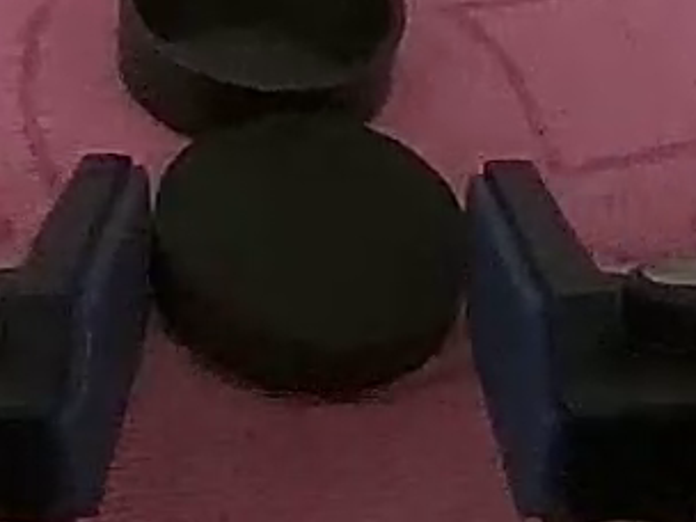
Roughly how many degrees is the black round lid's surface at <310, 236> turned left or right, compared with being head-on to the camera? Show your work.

Normal (right, down, forward): x=0.15, y=-0.64, z=-0.75
Result: right by 11 degrees

